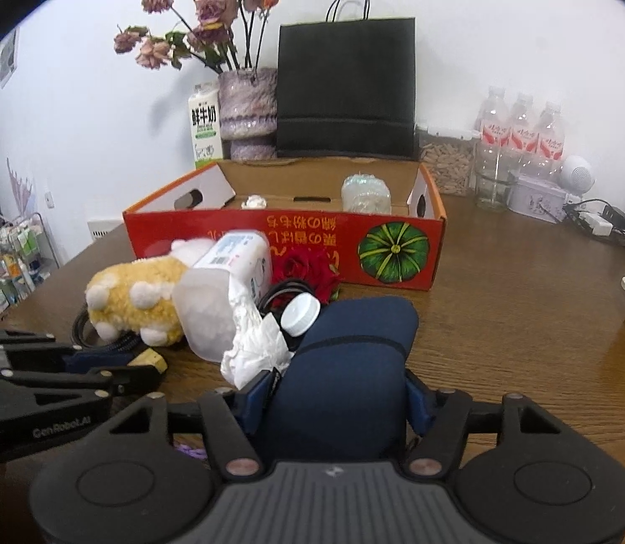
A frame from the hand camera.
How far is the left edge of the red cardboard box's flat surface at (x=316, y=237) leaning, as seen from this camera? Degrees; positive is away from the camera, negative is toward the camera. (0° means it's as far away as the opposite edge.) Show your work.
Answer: Normal (right, down, forward): x=-0.22, y=0.56, z=-0.80
Result: 14
